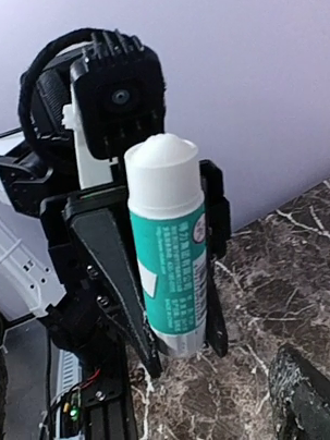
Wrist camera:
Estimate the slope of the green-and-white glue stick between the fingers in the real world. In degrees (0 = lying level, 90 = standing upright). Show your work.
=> Ends: lower (x=182, y=357); upper (x=156, y=134)
Axis, upper to lower (right, down, forward): (0.11, 0.87, 0.49)
Up: (-0.41, -0.77, -0.48)
Result: 72 deg.
